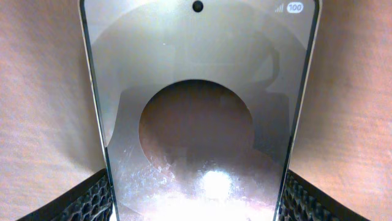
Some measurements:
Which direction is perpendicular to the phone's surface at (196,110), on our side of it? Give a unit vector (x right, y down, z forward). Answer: (0.01, 0.31, -0.95)
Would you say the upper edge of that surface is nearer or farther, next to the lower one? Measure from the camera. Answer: Nearer
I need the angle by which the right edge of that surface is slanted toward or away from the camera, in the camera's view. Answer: 1 degree away
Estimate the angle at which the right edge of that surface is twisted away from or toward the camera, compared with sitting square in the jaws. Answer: 1 degree away
